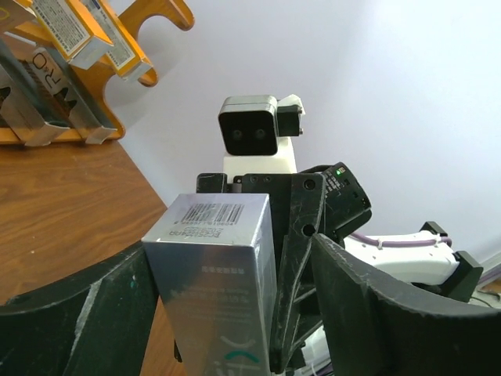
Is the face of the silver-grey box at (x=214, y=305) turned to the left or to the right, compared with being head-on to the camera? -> To the left
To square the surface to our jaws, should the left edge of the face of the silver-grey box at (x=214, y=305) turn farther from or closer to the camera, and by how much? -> Turn it 12° closer to the camera
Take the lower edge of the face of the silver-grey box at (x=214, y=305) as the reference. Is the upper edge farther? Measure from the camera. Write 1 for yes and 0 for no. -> 0
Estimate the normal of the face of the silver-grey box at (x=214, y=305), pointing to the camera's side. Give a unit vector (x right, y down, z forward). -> (-0.21, 0.47, -0.86)
